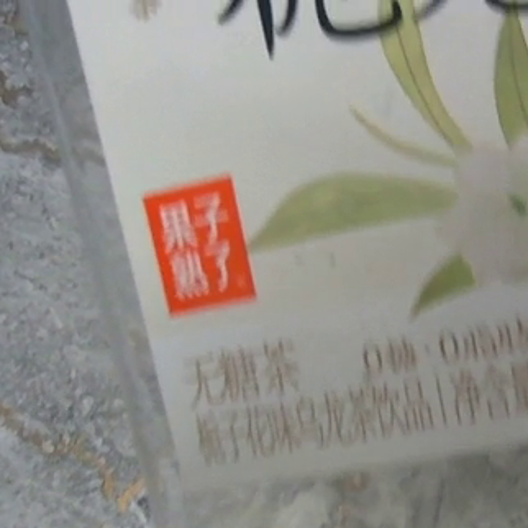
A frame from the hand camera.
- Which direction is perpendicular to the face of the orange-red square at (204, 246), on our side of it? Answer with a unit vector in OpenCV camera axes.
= [-0.50, -0.05, -0.86]
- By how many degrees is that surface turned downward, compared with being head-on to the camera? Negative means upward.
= -5
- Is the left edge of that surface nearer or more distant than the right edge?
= More distant
